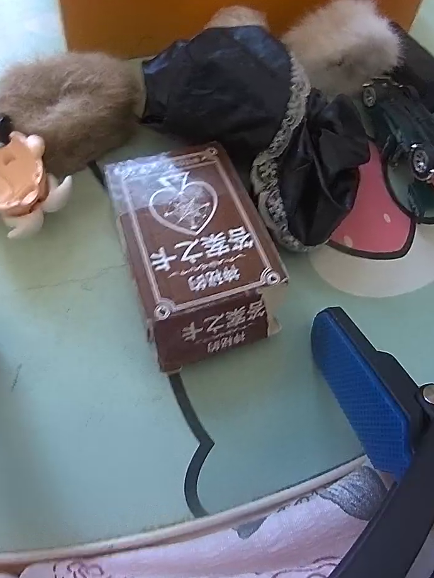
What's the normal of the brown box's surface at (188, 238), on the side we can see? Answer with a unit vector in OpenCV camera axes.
(0.11, -0.39, -0.91)
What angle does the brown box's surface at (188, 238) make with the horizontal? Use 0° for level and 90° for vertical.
3°
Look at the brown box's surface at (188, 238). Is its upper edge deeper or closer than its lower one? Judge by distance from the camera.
Deeper
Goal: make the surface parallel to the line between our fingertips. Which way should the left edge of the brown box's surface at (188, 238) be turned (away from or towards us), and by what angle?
Turn it towards us by 3°
